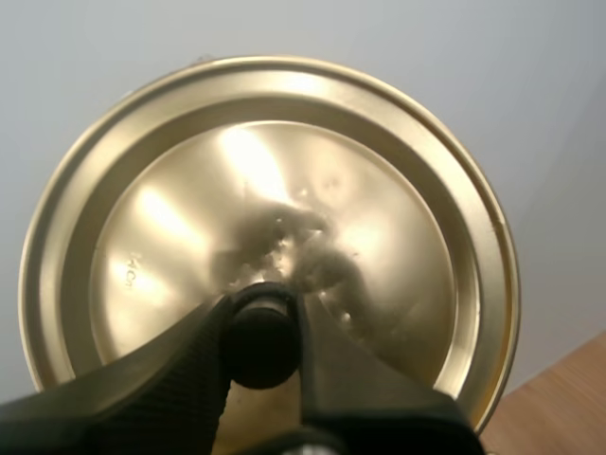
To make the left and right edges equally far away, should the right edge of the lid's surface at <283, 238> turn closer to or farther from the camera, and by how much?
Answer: turn it 3° farther from the camera
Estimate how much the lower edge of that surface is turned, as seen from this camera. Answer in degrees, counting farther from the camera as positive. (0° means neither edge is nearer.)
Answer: 7
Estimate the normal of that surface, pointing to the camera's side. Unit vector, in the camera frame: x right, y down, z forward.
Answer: [0.01, 0.09, -1.00]
